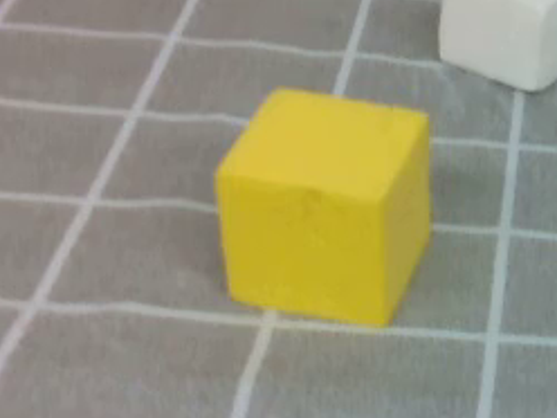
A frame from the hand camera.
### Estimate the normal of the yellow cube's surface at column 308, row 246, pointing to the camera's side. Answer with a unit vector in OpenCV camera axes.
[-0.31, 0.59, -0.74]

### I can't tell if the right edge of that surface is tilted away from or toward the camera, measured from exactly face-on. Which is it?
toward

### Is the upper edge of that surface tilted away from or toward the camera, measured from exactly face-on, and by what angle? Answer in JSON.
{"direction": "toward", "degrees": 40}

